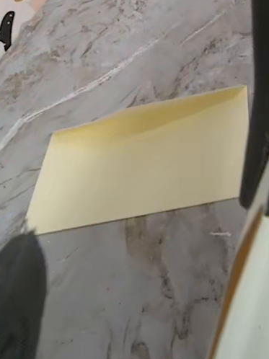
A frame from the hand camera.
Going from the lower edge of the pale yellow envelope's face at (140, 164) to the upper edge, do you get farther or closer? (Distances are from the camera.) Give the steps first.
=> Normal (right, down, forward): [-0.42, -0.52, -0.74]
Result: farther
